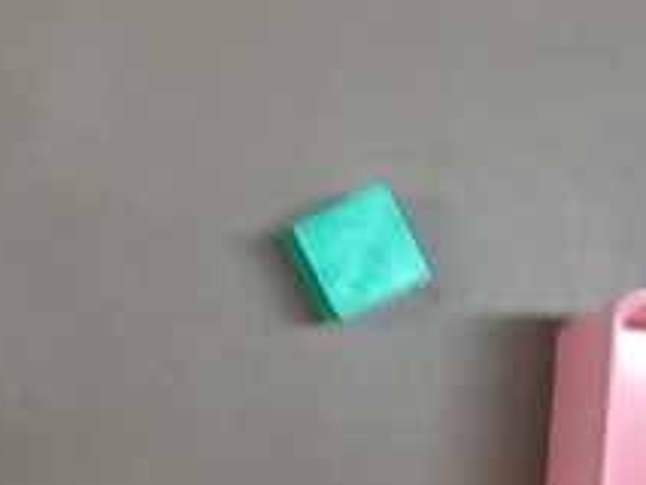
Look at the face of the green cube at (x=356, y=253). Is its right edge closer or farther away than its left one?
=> Farther away.
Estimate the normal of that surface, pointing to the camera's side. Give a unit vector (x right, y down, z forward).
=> x=0.13, y=-0.08, z=-0.99
